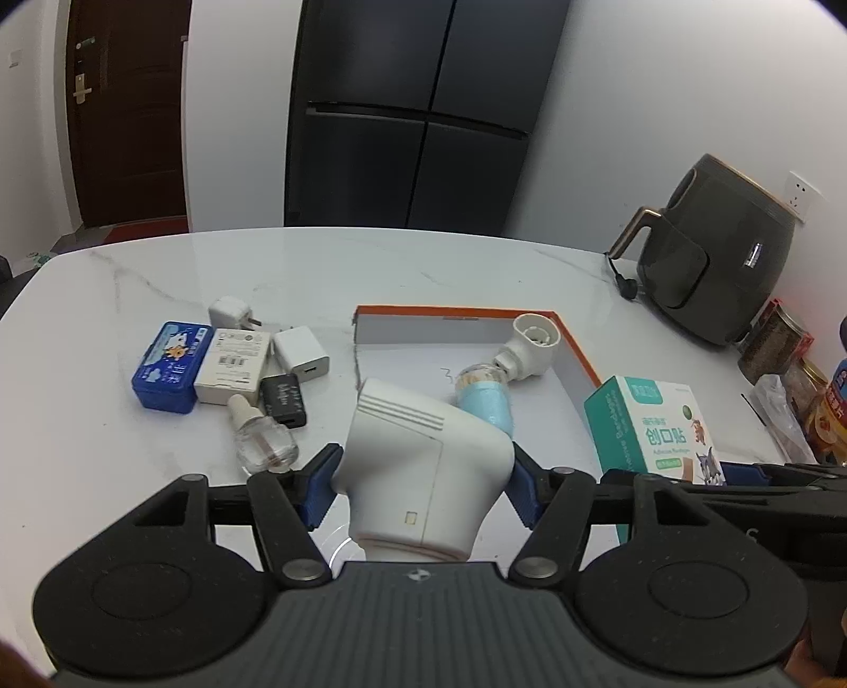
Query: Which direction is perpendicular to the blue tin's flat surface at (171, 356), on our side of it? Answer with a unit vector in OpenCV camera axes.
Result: (0.20, -0.74, -0.64)
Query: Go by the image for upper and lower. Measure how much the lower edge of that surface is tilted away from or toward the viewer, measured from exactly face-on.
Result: 48° toward.
